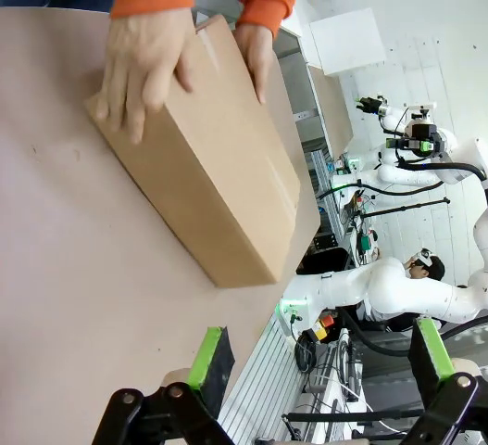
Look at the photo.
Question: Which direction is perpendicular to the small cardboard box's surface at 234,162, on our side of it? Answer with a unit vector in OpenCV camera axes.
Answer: x=0.86, y=-0.15, z=-0.48

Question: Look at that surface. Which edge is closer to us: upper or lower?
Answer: the lower edge

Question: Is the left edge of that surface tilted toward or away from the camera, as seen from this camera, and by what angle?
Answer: toward the camera by 61 degrees

